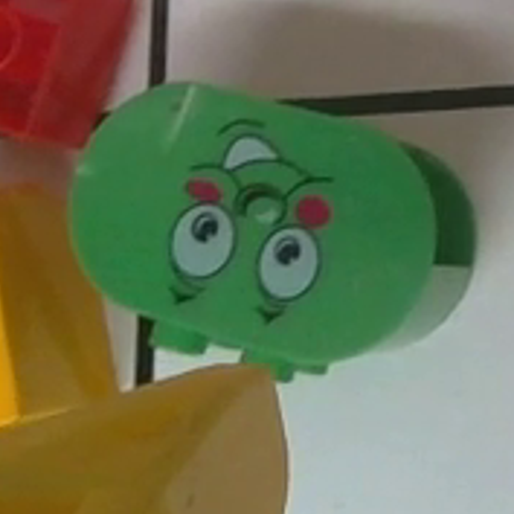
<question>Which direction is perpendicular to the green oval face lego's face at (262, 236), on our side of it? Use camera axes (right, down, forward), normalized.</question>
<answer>x=-0.39, y=-0.02, z=-0.92</answer>
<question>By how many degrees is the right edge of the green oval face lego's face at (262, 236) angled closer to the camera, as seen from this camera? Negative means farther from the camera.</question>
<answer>22</answer>
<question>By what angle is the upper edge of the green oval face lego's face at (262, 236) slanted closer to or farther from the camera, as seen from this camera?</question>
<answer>farther by 2 degrees</answer>
